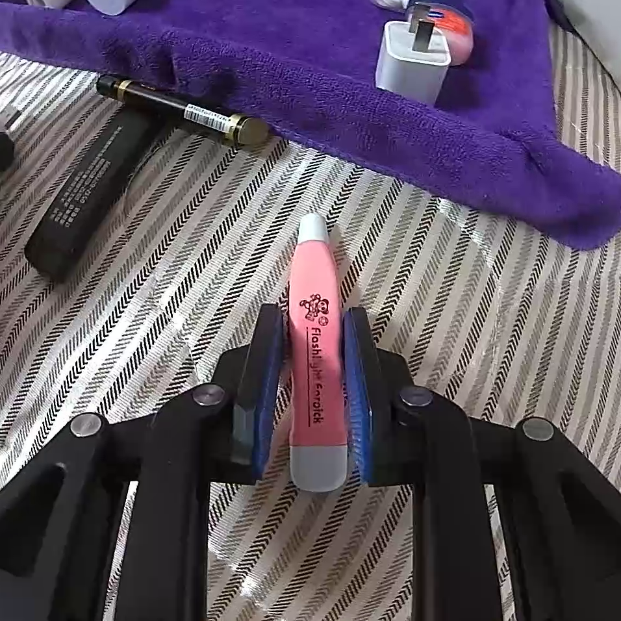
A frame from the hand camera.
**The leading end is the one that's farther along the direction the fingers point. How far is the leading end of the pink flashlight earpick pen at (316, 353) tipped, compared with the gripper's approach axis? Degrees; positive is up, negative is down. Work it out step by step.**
Ends: upper (310, 213); lower (321, 492)
Axis, lower to upper (right, down, forward): (-0.03, -0.97, 0.24)
Fingers: (0.00, -0.47, 0.88)
Result: 48

